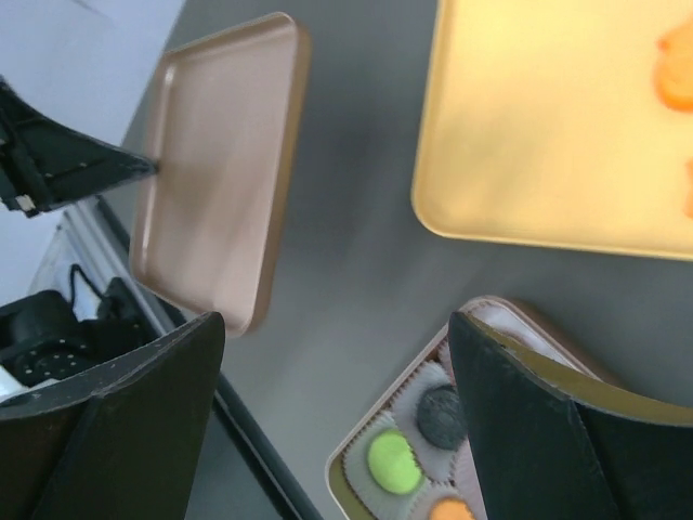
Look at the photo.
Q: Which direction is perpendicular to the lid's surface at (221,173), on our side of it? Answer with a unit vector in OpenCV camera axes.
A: x=-0.68, y=-0.06, z=-0.73
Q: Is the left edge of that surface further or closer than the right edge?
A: further
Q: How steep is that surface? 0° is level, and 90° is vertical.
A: 10°
